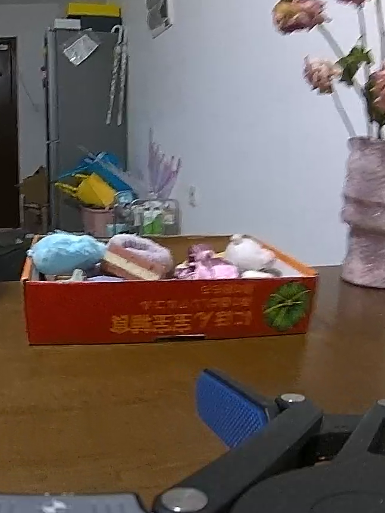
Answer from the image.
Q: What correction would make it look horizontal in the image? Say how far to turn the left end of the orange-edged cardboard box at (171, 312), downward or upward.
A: Turn it 2 degrees up.
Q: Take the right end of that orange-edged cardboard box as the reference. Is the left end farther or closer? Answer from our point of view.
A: Closer.
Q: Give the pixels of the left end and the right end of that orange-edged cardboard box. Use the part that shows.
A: (23, 315) and (318, 304)
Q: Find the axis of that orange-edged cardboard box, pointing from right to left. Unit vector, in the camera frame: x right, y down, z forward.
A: [-0.96, 0.02, -0.28]
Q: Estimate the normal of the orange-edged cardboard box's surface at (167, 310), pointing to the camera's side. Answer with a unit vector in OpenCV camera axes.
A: [0.27, 0.31, -0.91]
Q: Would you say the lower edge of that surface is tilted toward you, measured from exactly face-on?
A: No.
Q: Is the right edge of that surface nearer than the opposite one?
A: No.
